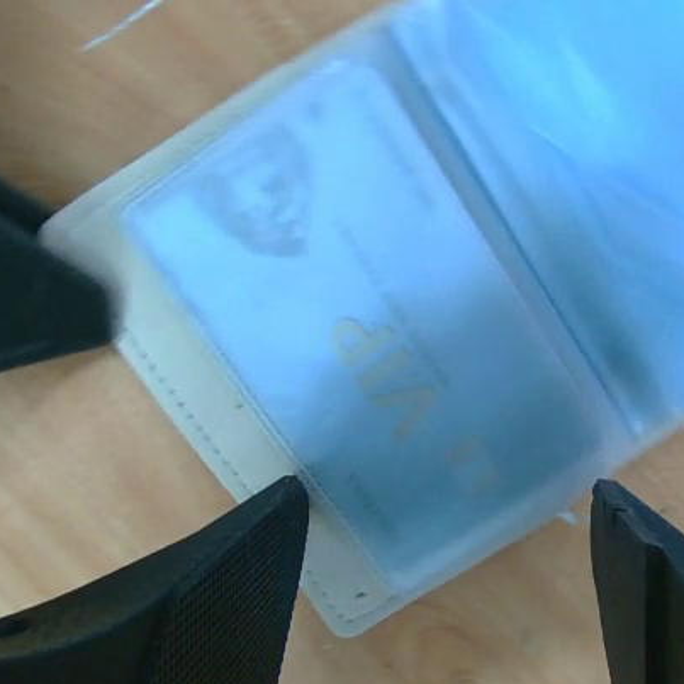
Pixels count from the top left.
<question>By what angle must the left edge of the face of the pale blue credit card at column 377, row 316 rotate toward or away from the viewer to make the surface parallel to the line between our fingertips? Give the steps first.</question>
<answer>Normal (right, down, forward): [-0.11, 0.08, -0.99]
Line between the fingertips: [0.98, -0.01, -0.19]
Result: turn it 4° away from the viewer</answer>
